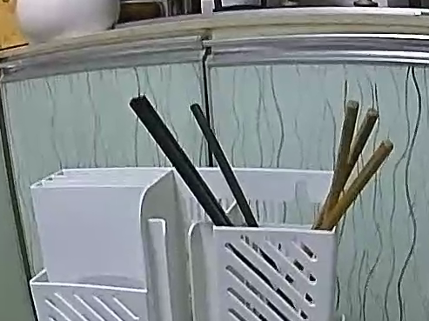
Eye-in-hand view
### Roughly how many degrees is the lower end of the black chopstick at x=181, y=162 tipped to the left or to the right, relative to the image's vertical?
Right by 35 degrees.

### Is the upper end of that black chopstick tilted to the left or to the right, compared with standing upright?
Left.

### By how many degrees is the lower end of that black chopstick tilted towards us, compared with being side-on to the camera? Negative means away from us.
-7

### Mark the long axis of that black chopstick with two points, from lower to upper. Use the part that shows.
x=227, y=229 and x=135, y=97

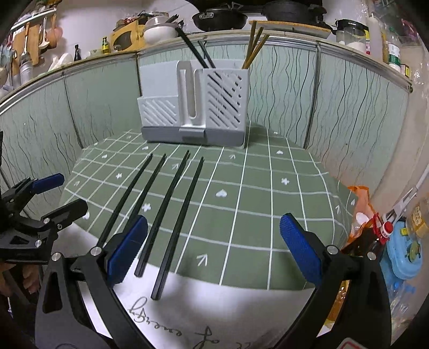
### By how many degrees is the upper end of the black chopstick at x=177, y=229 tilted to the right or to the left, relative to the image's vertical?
Right by 19 degrees.

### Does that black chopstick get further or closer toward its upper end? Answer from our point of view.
Further.

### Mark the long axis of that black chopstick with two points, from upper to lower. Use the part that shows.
x=203, y=157 and x=154, y=300

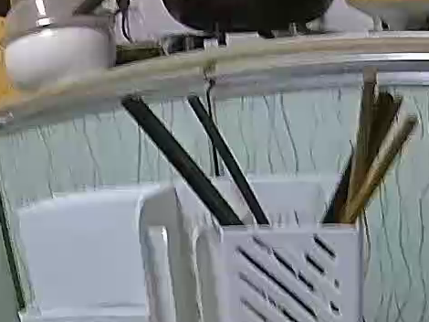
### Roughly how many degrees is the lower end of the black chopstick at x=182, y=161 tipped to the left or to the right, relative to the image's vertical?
Right by 40 degrees.

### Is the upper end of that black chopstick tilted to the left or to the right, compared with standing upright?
Left.

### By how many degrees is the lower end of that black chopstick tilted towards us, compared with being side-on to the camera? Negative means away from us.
-1

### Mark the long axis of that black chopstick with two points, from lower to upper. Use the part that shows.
x=236, y=229 and x=126, y=96

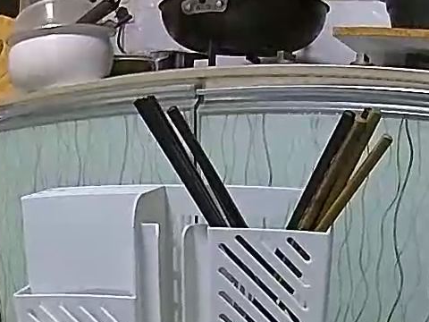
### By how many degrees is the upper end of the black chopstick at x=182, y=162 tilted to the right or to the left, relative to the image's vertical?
Left by 30 degrees.

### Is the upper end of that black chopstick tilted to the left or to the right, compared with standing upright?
Left.

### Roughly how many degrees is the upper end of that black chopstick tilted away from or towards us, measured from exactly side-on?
Towards by 2 degrees.

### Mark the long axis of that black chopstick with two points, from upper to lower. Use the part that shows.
x=142, y=96 and x=221, y=229

